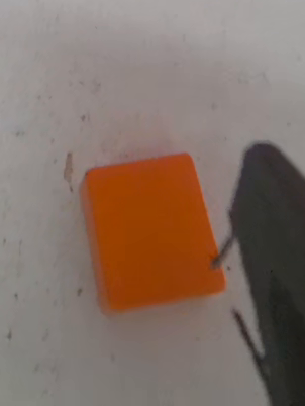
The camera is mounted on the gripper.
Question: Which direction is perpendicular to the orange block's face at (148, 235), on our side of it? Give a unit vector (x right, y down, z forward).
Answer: (0.16, -0.18, -0.97)

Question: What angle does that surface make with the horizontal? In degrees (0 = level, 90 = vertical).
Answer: 1 degree

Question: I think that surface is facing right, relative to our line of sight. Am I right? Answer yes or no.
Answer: yes

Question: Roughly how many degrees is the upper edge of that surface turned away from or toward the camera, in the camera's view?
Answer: away by 9 degrees

